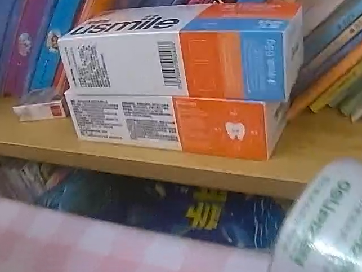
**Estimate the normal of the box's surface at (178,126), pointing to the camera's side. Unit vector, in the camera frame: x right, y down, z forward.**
(-0.42, 0.54, -0.73)

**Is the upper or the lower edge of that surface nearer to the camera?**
Upper

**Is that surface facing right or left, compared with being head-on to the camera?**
Left

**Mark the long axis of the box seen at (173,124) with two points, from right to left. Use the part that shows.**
(283,134) and (63,117)

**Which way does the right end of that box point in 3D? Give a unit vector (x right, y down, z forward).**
(0.89, 0.09, -0.45)

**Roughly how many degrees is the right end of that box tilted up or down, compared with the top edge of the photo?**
4° down

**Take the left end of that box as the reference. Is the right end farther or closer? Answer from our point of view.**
Closer

